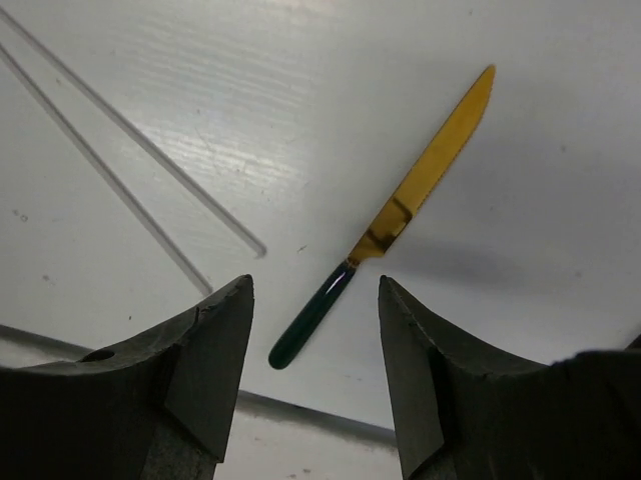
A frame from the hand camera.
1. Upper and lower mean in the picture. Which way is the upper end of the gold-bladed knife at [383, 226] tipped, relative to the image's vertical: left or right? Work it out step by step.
Ends: upper [504, 73]; lower [272, 365]
Result: right
